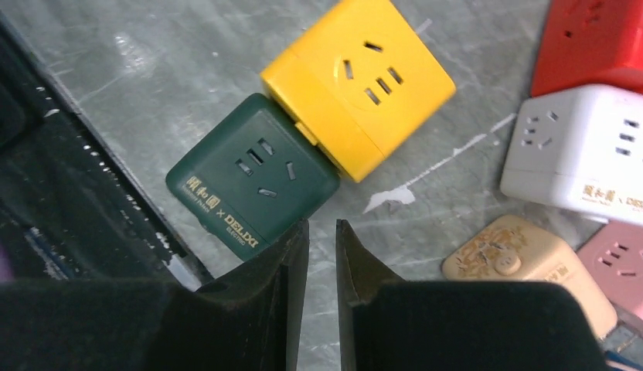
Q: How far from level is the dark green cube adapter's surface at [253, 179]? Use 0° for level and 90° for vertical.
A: 2 deg
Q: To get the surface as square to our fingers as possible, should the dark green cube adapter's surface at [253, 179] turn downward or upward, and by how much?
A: turn it 41 deg downward
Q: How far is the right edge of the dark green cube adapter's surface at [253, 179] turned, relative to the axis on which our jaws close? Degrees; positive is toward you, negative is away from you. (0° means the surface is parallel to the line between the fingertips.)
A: -2
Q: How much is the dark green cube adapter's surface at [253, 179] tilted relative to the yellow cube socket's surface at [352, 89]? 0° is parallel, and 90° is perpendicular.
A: 7 deg
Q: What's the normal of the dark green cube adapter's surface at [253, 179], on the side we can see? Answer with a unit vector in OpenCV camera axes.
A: (-0.01, 0.17, -0.99)
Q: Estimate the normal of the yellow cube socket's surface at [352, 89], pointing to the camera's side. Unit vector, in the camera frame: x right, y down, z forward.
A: (0.04, 0.06, -1.00)
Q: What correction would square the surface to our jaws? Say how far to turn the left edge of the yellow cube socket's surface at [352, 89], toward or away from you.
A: turn it 5 deg away from me
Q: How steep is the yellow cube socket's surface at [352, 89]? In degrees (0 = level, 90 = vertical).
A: 8 deg
